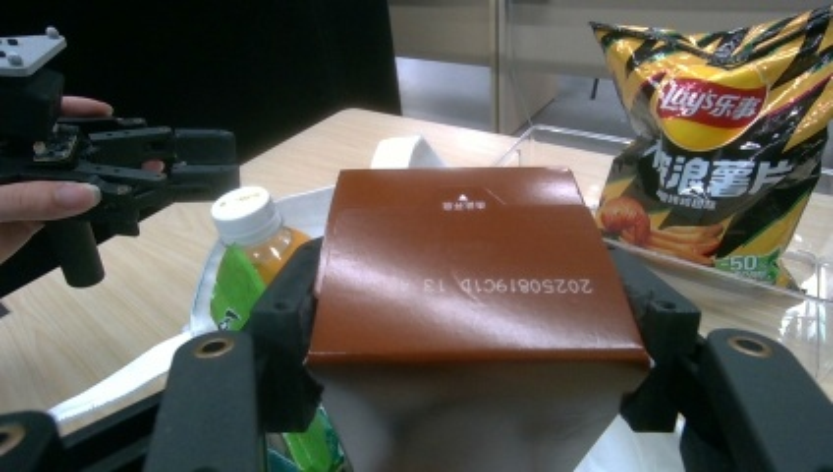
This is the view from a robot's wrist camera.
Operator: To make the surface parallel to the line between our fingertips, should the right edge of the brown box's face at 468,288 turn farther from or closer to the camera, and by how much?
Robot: Turn it 1 degree farther from the camera.
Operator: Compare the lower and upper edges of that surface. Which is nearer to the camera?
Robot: Lower.
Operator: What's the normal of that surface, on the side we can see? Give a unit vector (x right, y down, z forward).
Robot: (-0.01, -0.71, -0.71)
